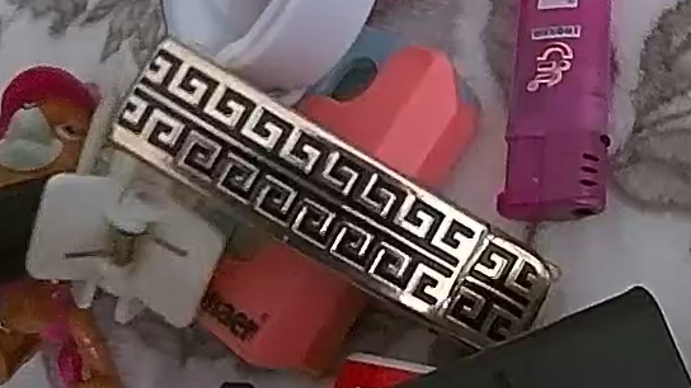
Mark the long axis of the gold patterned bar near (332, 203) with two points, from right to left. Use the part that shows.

(534, 323) and (134, 78)

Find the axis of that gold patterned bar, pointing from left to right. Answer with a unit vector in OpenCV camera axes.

(0.85, 0.52, -0.06)

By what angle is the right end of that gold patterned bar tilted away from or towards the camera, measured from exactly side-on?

5° towards.

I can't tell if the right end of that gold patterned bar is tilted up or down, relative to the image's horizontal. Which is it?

Down.

